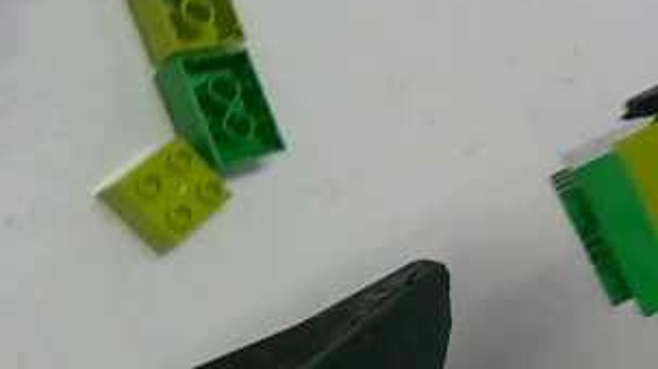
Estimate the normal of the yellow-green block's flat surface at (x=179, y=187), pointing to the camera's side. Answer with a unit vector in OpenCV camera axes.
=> x=0.45, y=-0.19, z=-0.87
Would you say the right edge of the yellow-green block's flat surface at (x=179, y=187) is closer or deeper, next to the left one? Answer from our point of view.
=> Deeper.
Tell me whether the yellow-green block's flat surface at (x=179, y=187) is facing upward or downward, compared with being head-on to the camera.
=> Up.
